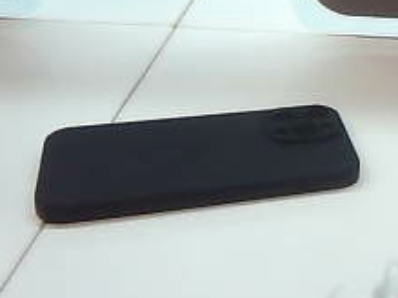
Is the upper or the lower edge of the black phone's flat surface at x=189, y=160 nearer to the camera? The lower edge.
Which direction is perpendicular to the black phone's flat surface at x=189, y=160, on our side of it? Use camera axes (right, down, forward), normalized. [-0.07, -0.84, -0.53]
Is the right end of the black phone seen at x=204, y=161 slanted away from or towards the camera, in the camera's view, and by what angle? Away from the camera by 3°.
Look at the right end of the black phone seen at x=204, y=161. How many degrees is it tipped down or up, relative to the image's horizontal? Up by 7°.
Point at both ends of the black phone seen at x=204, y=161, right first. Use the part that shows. x=356, y=142 and x=33, y=183
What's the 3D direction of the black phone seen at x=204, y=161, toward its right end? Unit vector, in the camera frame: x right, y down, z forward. [0.99, -0.10, 0.04]
